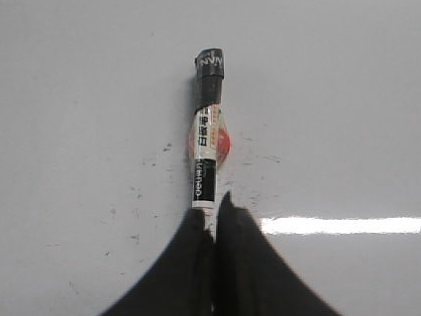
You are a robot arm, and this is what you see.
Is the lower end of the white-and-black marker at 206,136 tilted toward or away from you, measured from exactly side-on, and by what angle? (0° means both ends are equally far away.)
15 degrees toward.
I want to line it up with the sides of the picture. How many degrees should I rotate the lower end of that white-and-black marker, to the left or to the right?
Turn it 3 degrees right.
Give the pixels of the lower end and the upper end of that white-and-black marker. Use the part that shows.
202,225 and 210,48
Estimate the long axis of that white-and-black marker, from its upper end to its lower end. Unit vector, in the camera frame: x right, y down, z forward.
(-0.04, 0.98, -0.21)
